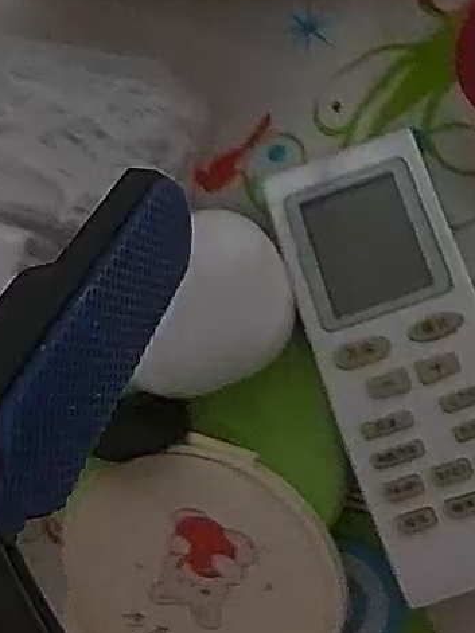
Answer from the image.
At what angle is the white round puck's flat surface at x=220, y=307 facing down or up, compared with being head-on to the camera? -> 14 degrees up
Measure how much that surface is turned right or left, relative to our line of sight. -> 19 degrees left
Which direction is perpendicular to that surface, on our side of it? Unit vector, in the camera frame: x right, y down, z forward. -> (-0.29, -0.22, -0.93)
